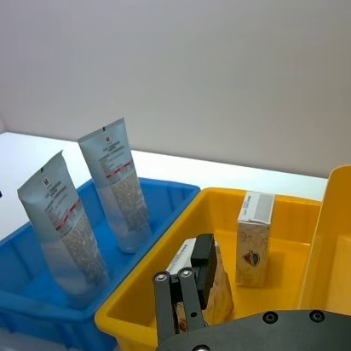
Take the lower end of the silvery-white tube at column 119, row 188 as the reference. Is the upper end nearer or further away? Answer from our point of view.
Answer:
Nearer
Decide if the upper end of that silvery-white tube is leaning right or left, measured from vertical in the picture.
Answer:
Left
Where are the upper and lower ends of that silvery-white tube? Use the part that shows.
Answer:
column 99, row 122 and column 137, row 251
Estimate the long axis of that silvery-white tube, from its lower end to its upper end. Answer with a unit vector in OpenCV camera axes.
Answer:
(-0.16, -0.90, -0.40)
